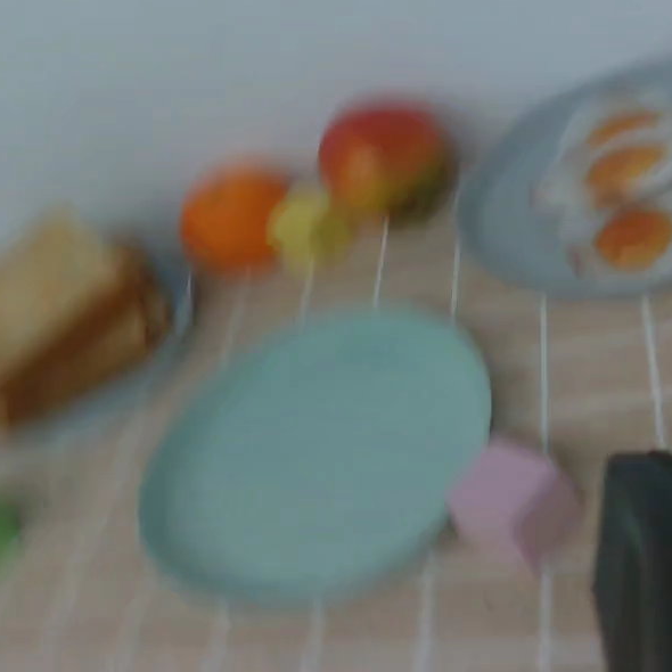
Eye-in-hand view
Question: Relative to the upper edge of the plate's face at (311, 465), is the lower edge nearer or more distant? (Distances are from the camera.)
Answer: Nearer

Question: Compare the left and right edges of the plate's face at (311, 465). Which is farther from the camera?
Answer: Left

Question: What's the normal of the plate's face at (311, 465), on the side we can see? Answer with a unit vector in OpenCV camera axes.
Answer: [-0.42, -0.66, -0.62]

